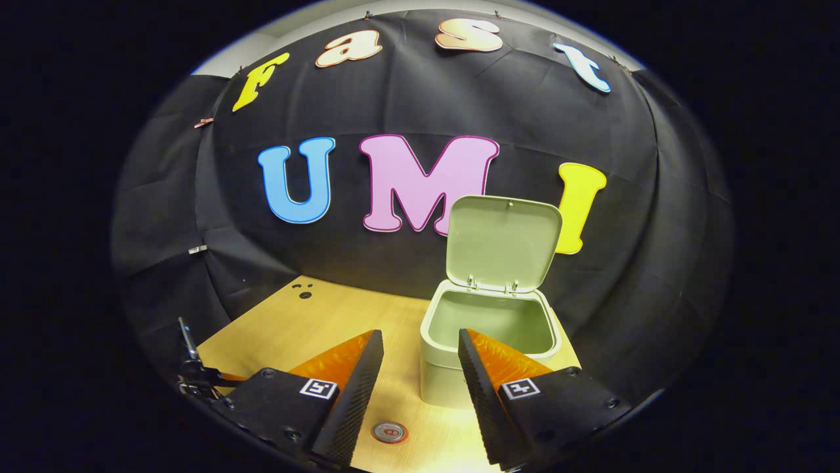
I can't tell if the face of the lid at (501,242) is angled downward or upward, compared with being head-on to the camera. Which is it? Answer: Down.
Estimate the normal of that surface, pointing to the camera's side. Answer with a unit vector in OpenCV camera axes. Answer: [-0.29, 0.37, -0.88]
